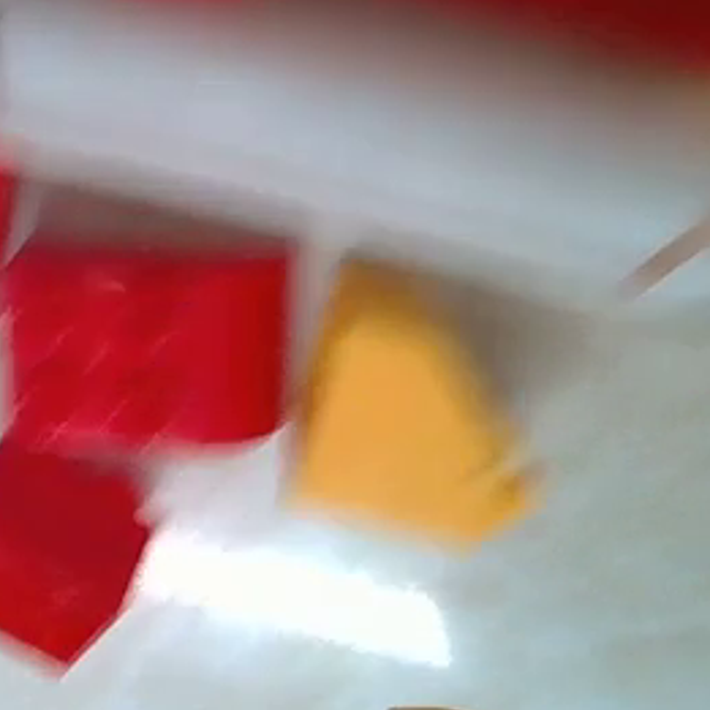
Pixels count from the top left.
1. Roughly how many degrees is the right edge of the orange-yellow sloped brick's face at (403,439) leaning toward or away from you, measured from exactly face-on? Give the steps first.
Normal (right, down, forward): [0.03, 0.34, -0.94]
Result: Away by 4°
